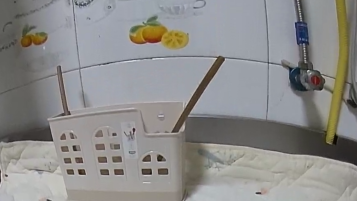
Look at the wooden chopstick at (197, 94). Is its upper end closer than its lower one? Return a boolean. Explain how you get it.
Ends: upper (222, 56); lower (173, 133)
Axis, lower to upper (right, down, forward): [0.43, -0.78, -0.45]
Result: true
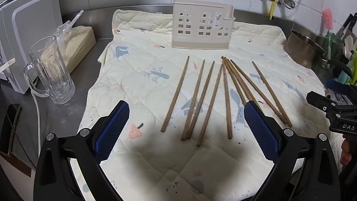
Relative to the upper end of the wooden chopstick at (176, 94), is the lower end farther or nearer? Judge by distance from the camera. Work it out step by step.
Ends: lower (162, 132); upper (189, 56)
Axis, upper to lower (right, down, forward): [-0.24, 0.73, -0.64]
Result: nearer
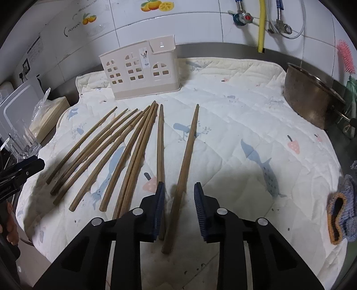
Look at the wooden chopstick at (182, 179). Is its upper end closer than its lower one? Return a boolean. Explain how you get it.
Ends: upper (197, 104); lower (165, 253)
Axis, lower to upper (right, down, forward): [0.20, -0.71, 0.67]
Result: false
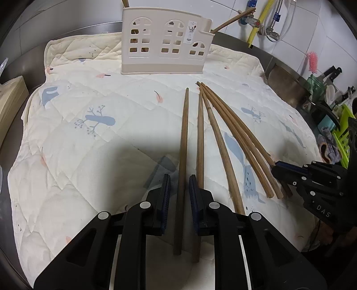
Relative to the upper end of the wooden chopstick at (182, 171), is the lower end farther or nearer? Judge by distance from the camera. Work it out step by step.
Ends: lower (177, 254); upper (186, 87)
Axis, upper to lower (right, down, forward): [-0.07, 0.79, -0.61]
Result: nearer
